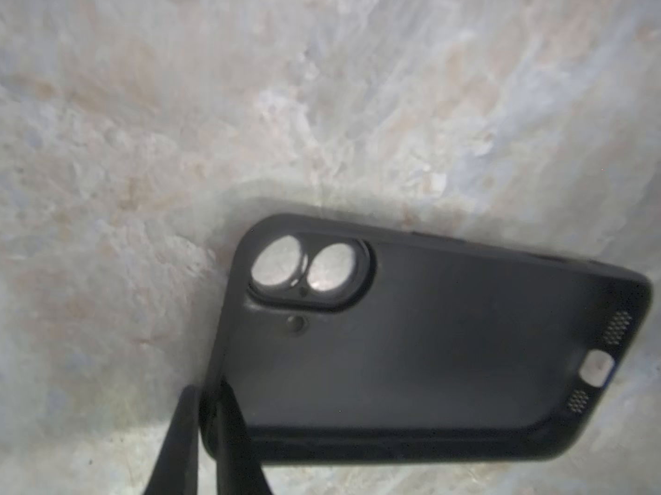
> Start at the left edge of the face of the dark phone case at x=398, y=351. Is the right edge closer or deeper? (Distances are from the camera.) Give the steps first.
Normal (right, down, forward): x=0.50, y=0.31, z=-0.81
Result: deeper
